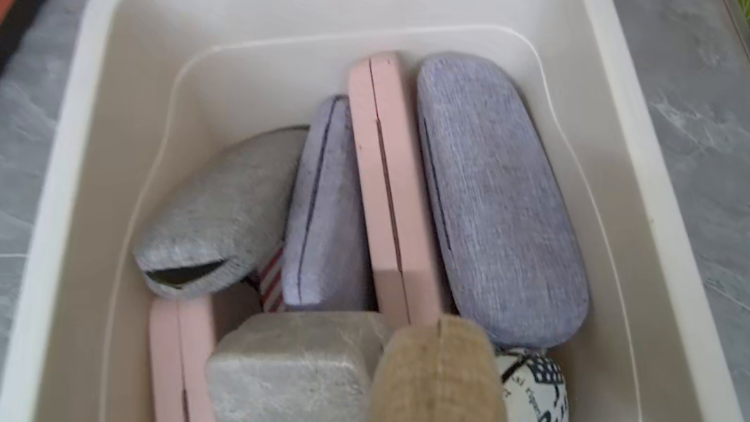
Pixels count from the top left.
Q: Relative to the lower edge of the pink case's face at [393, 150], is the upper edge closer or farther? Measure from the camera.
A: farther
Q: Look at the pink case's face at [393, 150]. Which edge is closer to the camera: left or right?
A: right
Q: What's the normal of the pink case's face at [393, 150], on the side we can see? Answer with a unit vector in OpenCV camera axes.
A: x=-0.26, y=-0.35, z=-0.90
